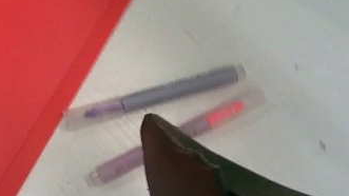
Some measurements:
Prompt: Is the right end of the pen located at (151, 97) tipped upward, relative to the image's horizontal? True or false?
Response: True

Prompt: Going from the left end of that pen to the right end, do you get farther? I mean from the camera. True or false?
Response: True

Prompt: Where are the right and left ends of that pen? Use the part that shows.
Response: (244, 71) and (64, 121)

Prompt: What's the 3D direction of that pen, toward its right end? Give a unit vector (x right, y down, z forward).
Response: x=0.94, y=-0.27, z=0.19

